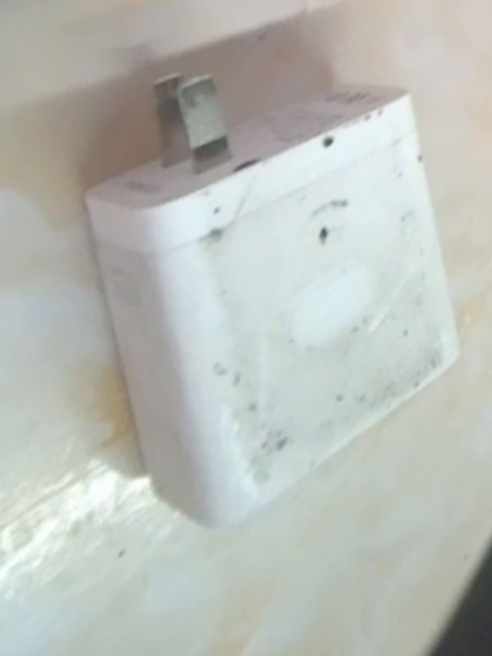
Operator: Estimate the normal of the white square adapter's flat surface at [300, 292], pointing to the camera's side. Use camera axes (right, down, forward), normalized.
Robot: x=0.46, y=0.21, z=-0.86
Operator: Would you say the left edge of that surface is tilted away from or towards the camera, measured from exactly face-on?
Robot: Towards
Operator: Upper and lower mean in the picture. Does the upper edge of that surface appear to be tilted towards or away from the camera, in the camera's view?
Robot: Towards
